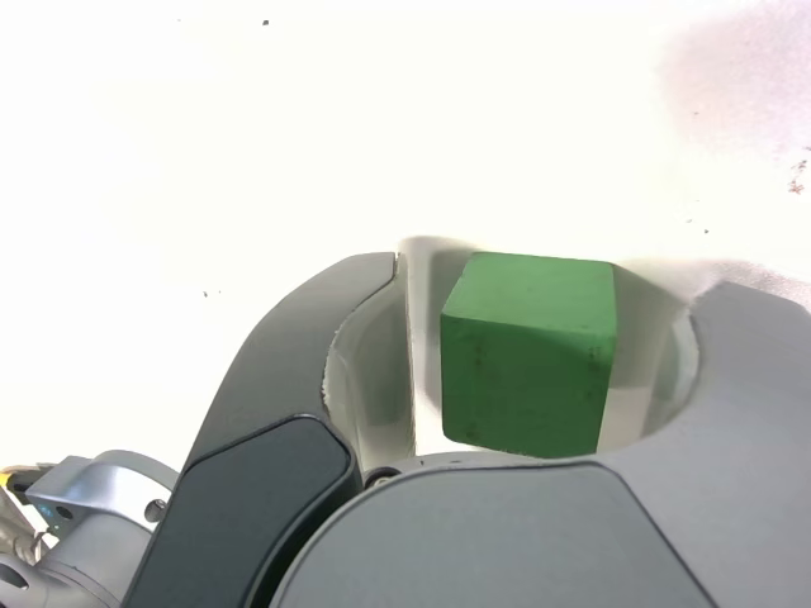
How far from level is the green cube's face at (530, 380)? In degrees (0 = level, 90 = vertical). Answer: 6 degrees
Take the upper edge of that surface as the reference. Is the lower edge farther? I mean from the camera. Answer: Yes
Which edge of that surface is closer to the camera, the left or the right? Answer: The right edge
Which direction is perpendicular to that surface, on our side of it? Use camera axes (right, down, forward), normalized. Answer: [-0.35, 0.40, -0.85]
